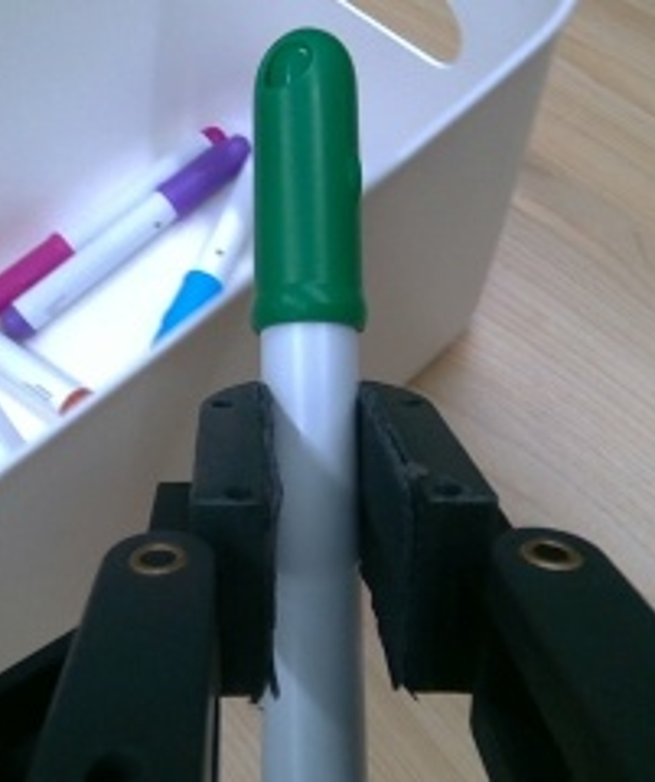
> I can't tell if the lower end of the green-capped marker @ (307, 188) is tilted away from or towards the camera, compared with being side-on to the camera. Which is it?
towards
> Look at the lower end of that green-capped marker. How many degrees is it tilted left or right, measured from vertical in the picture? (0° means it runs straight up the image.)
1 degree right
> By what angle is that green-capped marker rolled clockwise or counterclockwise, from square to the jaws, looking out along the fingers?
0 degrees
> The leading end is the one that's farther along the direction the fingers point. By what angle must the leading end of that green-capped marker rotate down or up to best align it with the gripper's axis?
turn it 64 degrees down
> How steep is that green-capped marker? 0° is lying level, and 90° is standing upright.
15 degrees
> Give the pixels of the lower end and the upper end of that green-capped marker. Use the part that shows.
(309, 330) and (305, 30)
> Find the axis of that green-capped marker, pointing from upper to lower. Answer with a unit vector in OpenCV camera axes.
(0.01, 0.99, -0.14)
